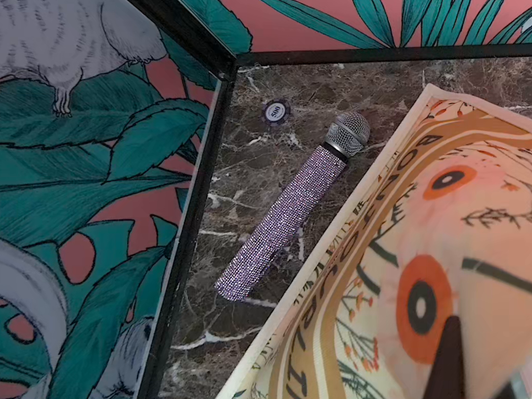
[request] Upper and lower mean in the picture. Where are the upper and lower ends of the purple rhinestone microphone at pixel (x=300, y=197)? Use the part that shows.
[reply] (x=362, y=116) and (x=224, y=297)
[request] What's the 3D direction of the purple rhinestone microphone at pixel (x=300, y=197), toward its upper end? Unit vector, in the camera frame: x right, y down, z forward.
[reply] x=0.58, y=-0.80, z=-0.16
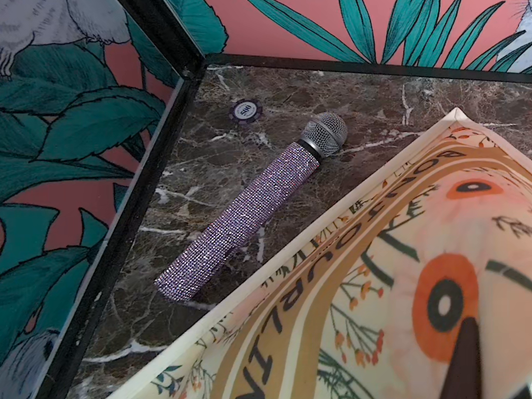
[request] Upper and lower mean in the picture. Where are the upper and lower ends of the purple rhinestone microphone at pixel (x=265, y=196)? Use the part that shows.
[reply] (x=341, y=119) and (x=166, y=296)
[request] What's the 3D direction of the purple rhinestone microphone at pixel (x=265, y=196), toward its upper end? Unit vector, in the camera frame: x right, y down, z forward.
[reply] x=0.67, y=-0.75, z=0.02
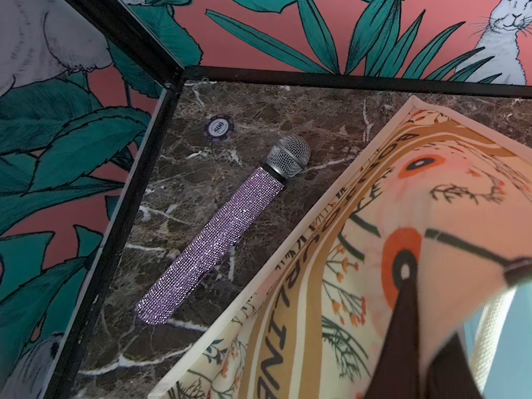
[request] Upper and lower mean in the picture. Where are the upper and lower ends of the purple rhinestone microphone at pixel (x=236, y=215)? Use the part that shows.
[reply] (x=304, y=140) and (x=142, y=320)
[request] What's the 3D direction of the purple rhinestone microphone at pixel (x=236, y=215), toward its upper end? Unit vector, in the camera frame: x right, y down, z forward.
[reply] x=0.64, y=-0.76, z=-0.10
